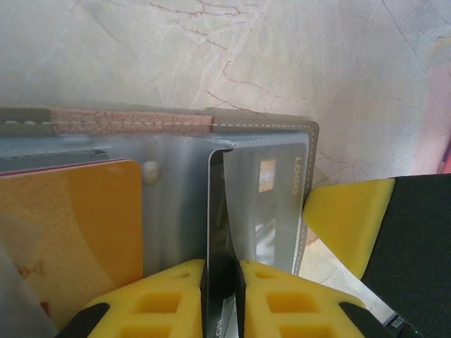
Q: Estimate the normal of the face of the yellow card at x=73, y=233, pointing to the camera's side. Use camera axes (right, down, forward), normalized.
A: x=0.65, y=0.23, z=-0.73
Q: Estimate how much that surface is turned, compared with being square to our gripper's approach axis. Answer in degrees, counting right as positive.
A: 40
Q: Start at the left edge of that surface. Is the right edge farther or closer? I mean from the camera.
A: Farther
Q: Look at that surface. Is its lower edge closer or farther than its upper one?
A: Farther
